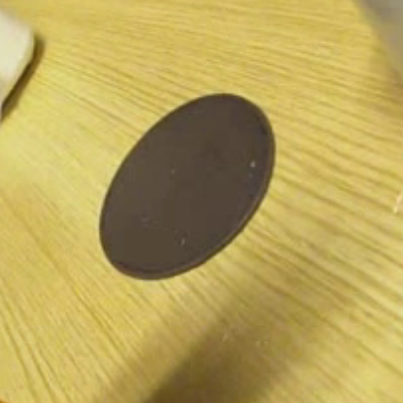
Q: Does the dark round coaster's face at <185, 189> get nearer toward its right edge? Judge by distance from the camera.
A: Yes
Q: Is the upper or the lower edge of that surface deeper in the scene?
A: Upper
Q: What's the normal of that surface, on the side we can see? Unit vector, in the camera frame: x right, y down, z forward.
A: x=-0.59, y=-0.44, z=-0.68
